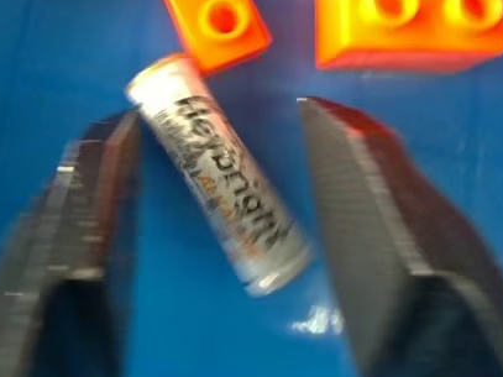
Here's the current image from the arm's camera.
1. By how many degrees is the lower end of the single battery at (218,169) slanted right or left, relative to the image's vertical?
32° right
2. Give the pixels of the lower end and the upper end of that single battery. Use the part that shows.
(289,283) and (152,64)
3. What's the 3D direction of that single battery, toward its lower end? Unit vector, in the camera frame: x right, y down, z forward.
x=0.53, y=0.84, z=0.05
